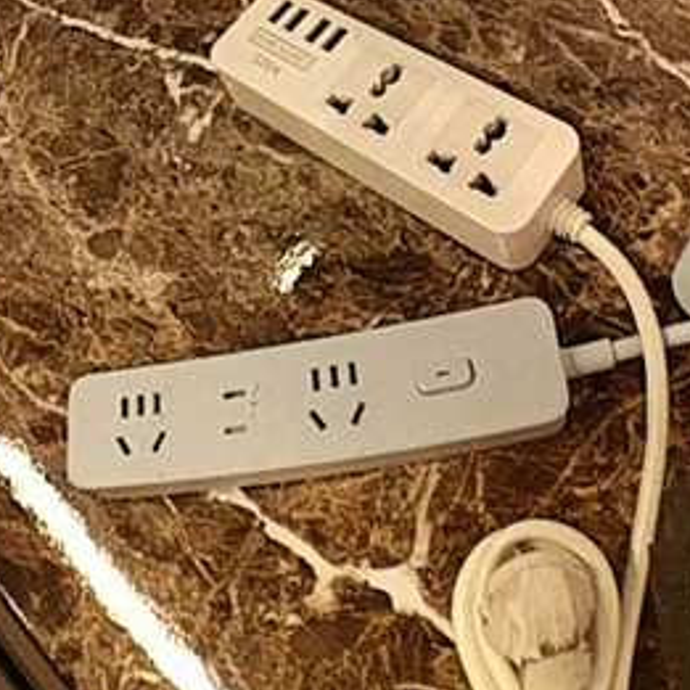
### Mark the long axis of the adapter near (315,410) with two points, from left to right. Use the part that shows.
(65,443) and (562,361)

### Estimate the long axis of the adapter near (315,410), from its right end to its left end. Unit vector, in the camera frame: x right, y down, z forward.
[-0.97, 0.18, 0.18]

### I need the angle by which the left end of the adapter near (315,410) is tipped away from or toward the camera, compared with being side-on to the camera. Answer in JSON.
{"direction": "away", "degrees": 14}

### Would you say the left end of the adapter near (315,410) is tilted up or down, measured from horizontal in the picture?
Down.

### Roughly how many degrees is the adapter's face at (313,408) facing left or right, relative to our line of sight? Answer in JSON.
{"direction": "left", "degrees": 16}

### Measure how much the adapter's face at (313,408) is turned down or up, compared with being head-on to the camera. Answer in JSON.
{"direction": "up", "degrees": 16}

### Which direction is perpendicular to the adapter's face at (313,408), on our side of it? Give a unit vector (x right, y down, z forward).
[-0.23, -0.32, -0.92]

